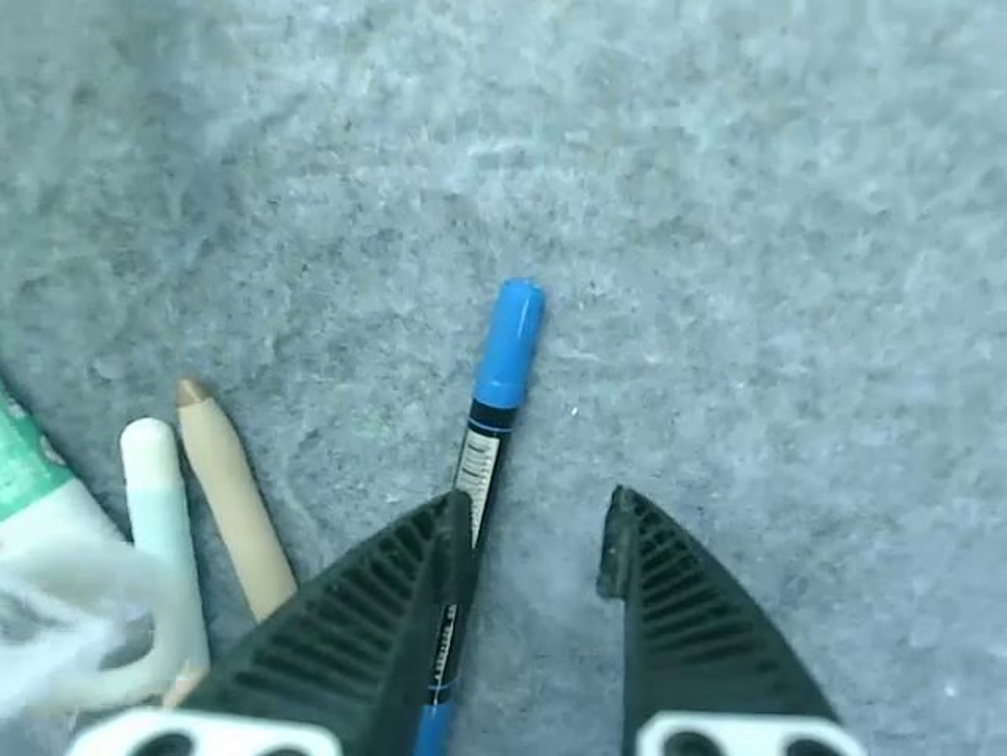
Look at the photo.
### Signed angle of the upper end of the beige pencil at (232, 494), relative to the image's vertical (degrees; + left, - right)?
22

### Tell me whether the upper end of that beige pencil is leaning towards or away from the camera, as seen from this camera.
towards

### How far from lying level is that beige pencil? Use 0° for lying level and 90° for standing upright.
2 deg

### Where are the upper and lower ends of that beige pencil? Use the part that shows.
(185, 378) and (279, 611)

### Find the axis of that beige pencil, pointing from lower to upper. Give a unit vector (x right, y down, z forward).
[-0.27, -0.94, -0.23]

